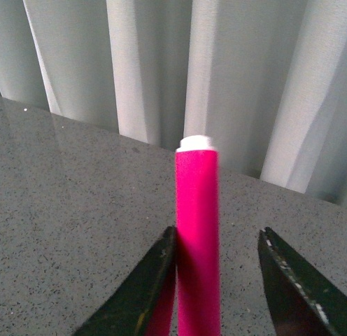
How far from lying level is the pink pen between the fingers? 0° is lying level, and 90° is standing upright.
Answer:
54 degrees
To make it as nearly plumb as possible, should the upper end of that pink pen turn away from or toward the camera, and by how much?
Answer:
Turn it 35 degrees toward the camera
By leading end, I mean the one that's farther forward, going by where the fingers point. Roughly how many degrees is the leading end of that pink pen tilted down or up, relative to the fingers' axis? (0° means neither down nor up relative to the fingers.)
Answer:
62 degrees up
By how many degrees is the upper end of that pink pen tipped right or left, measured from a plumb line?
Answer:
10 degrees left
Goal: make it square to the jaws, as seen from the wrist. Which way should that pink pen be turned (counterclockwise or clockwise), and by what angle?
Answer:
Turn it 3 degrees clockwise
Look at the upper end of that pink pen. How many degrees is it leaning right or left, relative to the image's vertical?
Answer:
1 degree left
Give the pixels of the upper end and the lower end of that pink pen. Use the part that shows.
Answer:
x=194, y=136 and x=199, y=335
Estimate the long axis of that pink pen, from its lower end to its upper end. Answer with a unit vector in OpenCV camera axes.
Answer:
[-0.02, -1.00, -0.02]
